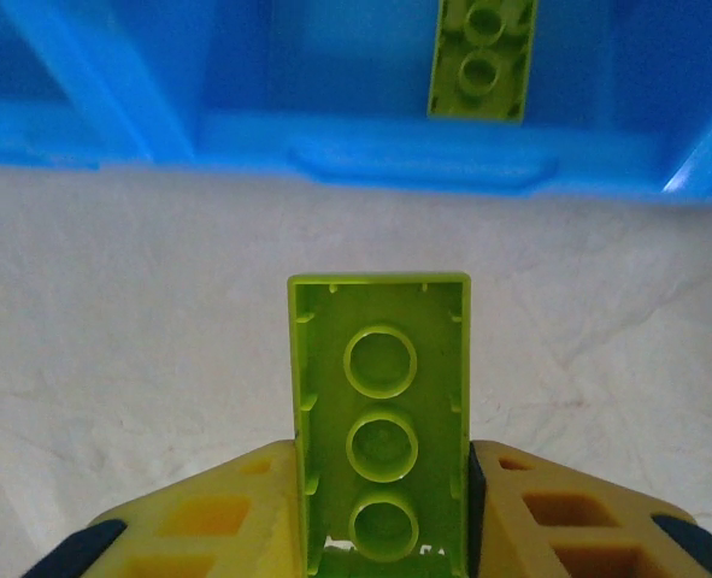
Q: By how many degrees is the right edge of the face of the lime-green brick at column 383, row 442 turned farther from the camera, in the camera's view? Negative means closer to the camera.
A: -7
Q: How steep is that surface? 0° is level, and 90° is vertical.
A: 2°
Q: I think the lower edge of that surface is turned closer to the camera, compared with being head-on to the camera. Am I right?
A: no
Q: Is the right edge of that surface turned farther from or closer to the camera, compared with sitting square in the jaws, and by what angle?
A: closer by 7°
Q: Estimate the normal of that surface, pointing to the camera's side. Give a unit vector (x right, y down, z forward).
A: [-0.18, 0.08, -0.98]
